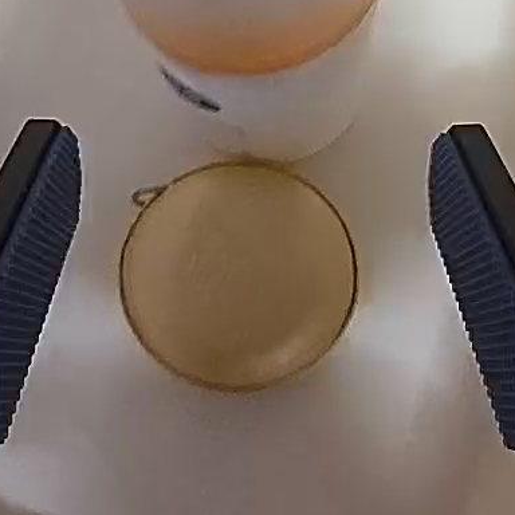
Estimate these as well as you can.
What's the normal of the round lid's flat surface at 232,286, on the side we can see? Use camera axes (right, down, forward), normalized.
(-0.06, -0.11, -0.99)
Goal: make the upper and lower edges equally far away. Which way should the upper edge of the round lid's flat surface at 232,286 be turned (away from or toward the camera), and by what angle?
turn it toward the camera by 4 degrees
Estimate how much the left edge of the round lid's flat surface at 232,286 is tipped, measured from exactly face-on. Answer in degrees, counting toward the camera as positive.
-5
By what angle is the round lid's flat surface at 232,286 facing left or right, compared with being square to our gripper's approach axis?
left by 5 degrees
